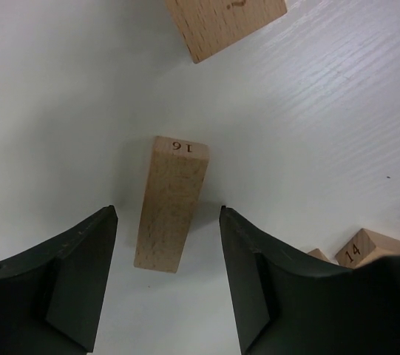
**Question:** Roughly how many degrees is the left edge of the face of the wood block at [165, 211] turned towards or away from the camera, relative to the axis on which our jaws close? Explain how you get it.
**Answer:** Normal (right, down, forward): [0.02, 0.54, -0.84]
Line between the fingertips: [1.00, -0.01, 0.07]
Result: away by 2°

